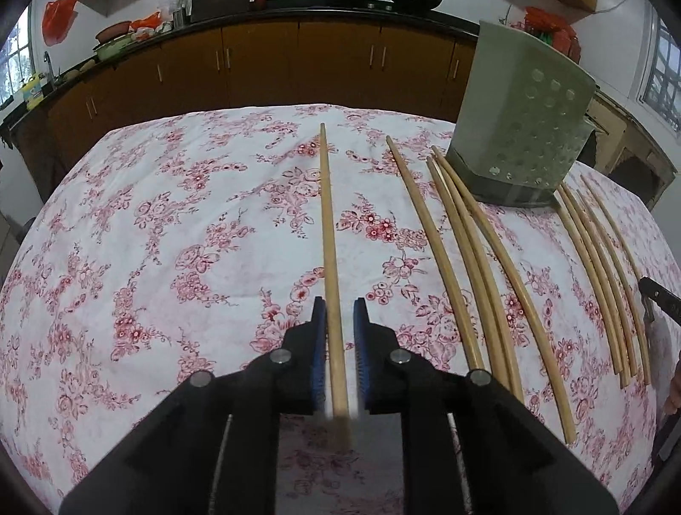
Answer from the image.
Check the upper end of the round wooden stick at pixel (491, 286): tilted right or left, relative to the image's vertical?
Left.
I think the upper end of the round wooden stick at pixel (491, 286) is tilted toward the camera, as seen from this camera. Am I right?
Nope.
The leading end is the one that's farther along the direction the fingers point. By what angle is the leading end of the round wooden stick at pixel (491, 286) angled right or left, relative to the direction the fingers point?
1 degree left.
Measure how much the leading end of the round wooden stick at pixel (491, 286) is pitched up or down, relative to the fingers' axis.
36 degrees up.
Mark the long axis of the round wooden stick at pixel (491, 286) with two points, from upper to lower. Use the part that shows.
(444, 173) and (518, 403)
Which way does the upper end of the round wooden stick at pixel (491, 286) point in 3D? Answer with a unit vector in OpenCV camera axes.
x=-0.01, y=-0.81, z=0.58
